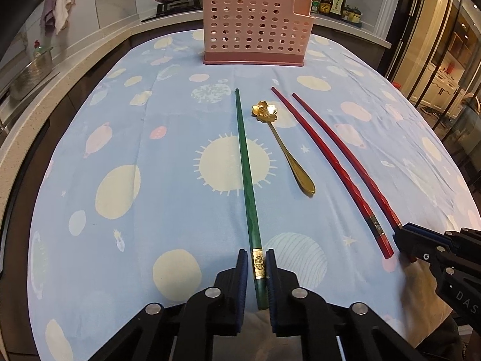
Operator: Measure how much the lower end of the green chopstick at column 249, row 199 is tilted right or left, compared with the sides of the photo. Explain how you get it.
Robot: Ends: lower column 264, row 309; upper column 236, row 88
Result: 7 degrees right
